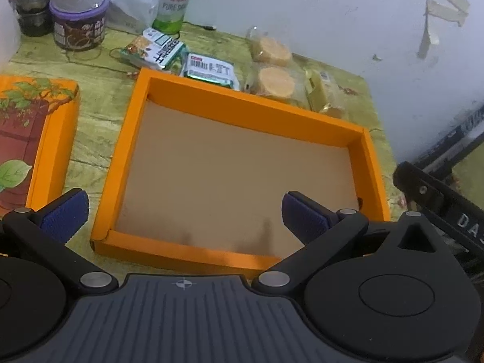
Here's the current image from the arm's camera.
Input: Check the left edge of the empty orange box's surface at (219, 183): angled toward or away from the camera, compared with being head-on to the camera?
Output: toward the camera
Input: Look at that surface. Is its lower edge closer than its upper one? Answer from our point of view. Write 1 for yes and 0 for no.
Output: 1
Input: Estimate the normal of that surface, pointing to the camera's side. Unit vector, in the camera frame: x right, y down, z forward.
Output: [0.37, -0.45, -0.82]
